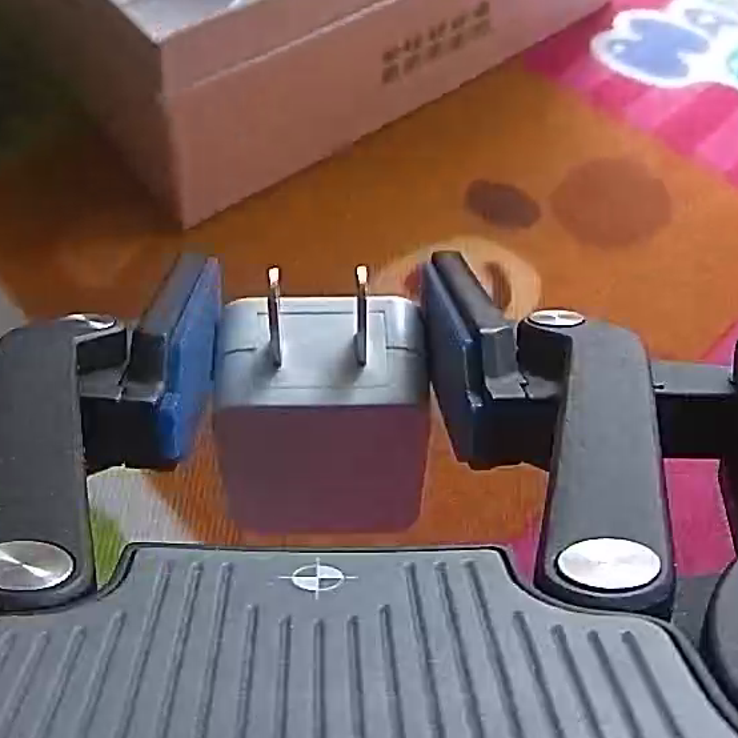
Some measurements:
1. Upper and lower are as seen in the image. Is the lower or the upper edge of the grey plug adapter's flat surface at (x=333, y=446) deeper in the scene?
Lower
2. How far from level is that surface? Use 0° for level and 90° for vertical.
77°
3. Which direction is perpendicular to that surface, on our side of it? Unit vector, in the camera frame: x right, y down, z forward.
x=0.02, y=0.65, z=-0.76
